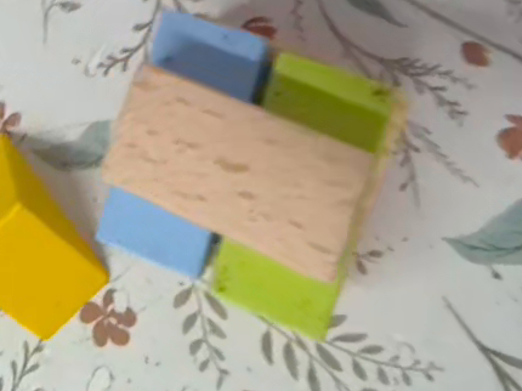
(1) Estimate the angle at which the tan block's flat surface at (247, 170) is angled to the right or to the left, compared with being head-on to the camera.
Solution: to the left by 8 degrees
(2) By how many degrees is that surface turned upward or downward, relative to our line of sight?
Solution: downward by 1 degree
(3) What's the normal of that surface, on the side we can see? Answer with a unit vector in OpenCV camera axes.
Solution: (-0.12, 0.04, -0.99)
